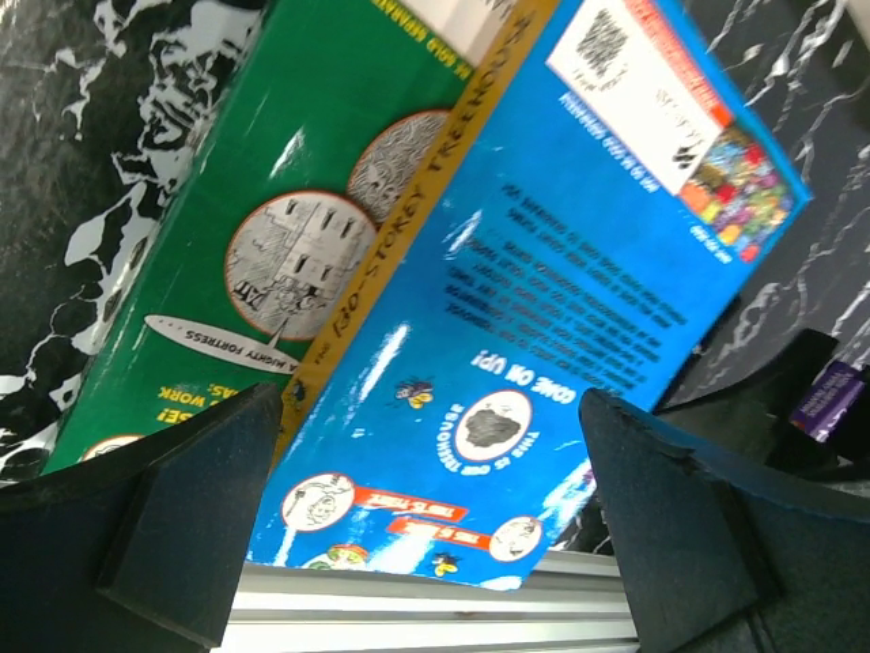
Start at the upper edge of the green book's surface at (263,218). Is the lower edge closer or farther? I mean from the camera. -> Farther.
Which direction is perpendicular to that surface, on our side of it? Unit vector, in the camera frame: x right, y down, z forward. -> (0.38, 0.45, -0.81)
